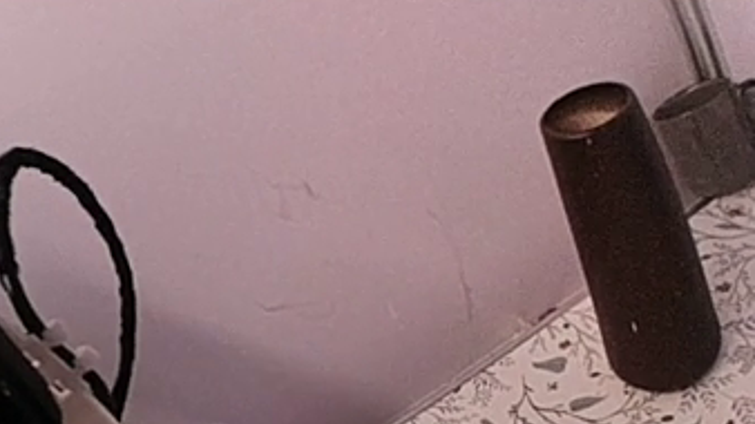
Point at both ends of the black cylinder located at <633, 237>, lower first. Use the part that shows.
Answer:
<672, 390> and <579, 88>
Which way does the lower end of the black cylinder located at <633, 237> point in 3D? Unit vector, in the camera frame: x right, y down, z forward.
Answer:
(0.44, 0.82, 0.37)
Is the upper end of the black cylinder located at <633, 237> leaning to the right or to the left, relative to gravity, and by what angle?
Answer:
0°
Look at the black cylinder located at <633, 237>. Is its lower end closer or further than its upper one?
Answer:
further
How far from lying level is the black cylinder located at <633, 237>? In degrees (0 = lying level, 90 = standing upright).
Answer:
88°
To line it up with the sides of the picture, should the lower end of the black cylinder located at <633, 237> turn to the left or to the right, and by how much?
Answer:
turn it 17° left
